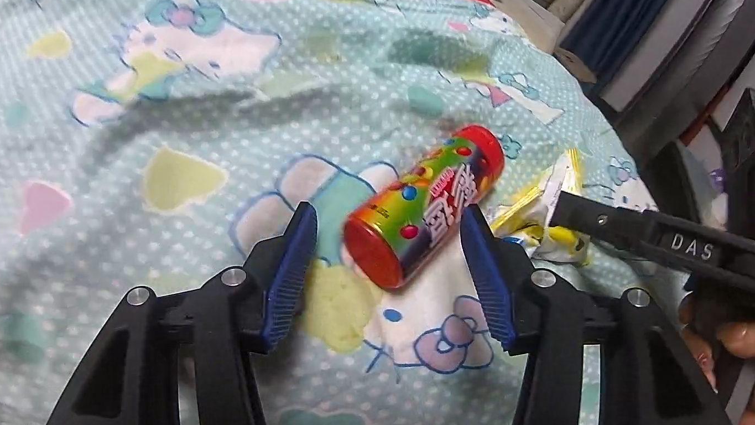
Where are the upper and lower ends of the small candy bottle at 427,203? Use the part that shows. 493,133 and 359,270
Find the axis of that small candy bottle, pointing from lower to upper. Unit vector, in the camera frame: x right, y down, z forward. (0.64, -0.57, 0.52)
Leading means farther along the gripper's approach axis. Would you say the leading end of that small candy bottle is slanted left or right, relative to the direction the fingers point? Right.
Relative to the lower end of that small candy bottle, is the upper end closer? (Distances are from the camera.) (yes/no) No.
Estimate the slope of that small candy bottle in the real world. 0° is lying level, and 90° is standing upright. 6 degrees.
